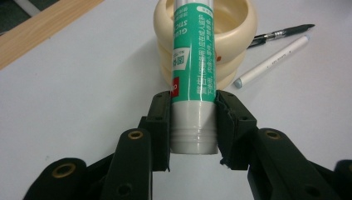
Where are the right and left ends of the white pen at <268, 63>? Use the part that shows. <308, 36> and <235, 85>
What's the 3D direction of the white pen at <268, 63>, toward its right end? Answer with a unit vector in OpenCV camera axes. x=0.83, y=-0.51, z=0.25
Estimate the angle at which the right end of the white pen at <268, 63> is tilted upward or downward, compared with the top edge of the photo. Up by 33 degrees.
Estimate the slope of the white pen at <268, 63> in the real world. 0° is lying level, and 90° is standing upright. 0 degrees.
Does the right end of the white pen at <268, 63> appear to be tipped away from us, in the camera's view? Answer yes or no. Yes.
